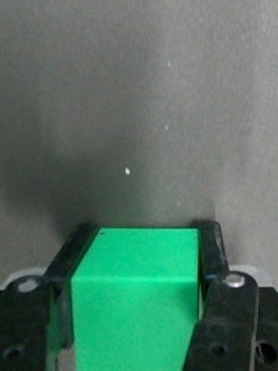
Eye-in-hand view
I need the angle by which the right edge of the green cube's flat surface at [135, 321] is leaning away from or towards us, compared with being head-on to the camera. towards us by 2°
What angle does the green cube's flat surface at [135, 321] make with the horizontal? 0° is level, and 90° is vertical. 1°
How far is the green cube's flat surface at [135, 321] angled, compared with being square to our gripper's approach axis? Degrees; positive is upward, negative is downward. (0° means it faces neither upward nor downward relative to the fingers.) 0
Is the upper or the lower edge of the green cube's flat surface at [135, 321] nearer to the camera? the upper edge
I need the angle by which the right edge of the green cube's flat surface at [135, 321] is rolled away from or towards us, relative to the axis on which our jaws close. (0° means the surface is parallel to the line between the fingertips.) away from us by 3°
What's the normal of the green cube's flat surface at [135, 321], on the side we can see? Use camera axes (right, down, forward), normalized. x=-0.04, y=0.27, z=-0.96
